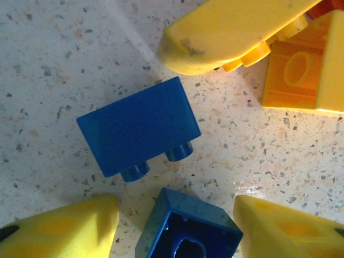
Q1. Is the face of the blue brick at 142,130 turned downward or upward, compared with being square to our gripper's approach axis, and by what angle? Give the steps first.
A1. Normal (right, down, forward): (0.14, 0.12, -0.98)
Fingers: (0.02, -0.46, 0.89)
Result: 20 deg up.

